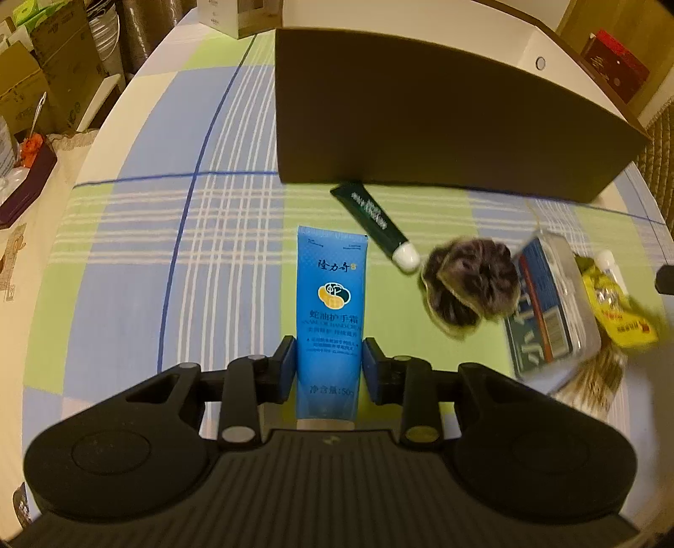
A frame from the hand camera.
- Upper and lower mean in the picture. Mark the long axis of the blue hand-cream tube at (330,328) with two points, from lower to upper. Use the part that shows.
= (326,428) and (334,227)
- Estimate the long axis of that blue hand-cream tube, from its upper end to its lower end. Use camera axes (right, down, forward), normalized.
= [-0.04, 1.00, 0.03]
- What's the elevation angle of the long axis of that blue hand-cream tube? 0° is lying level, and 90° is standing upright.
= 26°
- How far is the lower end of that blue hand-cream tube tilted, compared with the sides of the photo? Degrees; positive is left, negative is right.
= 2
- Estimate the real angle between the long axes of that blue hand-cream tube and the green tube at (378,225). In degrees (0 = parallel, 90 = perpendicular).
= 42°
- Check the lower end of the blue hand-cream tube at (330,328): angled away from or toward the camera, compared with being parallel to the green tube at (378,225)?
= away
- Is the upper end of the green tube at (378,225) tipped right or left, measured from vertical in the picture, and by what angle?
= left by 39°
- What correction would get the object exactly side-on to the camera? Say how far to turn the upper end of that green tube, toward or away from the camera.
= turn it toward the camera by 23°
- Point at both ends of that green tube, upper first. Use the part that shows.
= (341,180) and (414,270)
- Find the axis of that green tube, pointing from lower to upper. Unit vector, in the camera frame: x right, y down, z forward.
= [-0.53, -0.77, 0.34]
